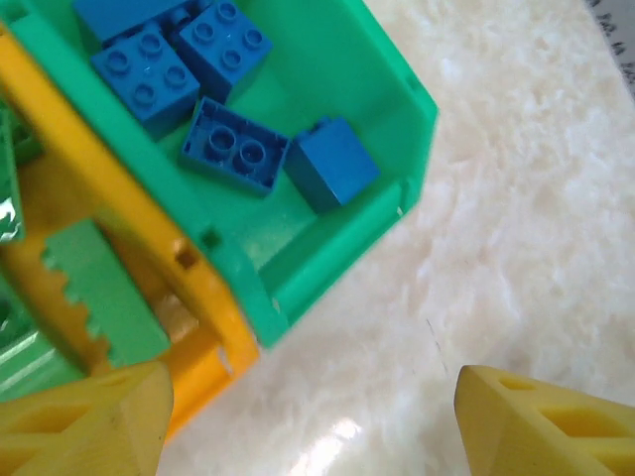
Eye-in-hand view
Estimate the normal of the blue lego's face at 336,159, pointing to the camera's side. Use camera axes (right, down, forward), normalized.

x=0.39, y=-0.11, z=-0.92

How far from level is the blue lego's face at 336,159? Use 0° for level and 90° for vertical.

1 degree

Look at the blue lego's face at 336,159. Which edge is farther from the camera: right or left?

the right edge

